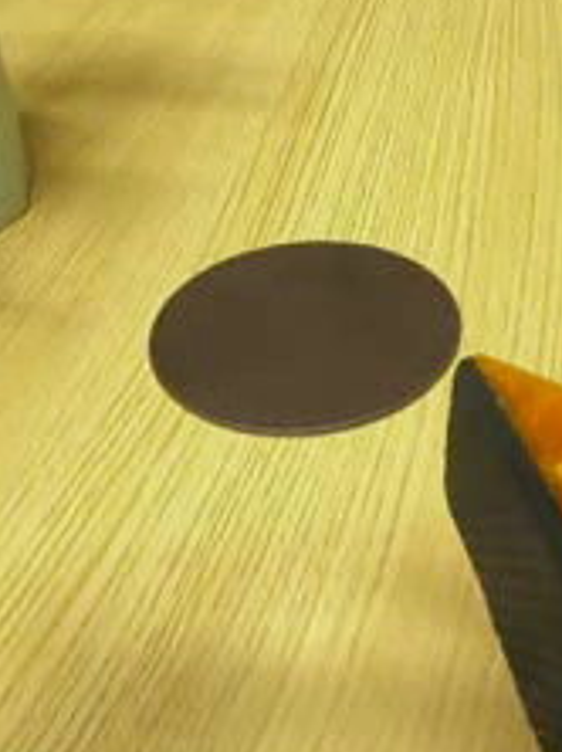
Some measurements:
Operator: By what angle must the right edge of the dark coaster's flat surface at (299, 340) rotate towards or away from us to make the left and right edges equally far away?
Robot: turn it 6° away from us
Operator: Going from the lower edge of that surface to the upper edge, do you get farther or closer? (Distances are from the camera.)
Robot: farther
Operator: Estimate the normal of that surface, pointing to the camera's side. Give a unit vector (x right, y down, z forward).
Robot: (-0.09, -0.68, -0.73)
